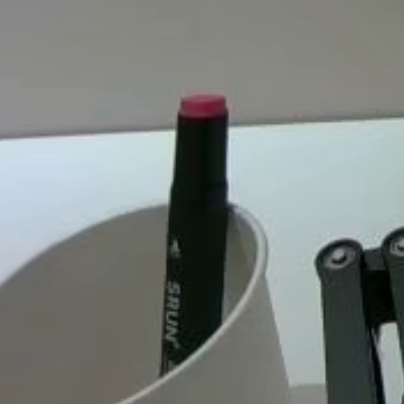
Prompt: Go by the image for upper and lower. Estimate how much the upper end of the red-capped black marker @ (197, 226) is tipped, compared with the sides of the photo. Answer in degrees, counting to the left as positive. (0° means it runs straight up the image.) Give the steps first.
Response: Ends: upper (207, 95); lower (185, 370)
Result: -5

